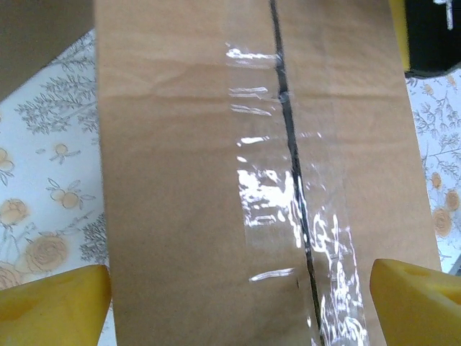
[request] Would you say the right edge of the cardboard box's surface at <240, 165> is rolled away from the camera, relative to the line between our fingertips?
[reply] yes
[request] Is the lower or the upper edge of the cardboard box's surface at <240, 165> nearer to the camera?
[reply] the lower edge
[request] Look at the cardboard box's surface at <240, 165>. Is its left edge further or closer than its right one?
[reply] closer
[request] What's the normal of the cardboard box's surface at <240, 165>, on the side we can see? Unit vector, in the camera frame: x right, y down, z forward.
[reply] (0.34, -0.16, -0.93)
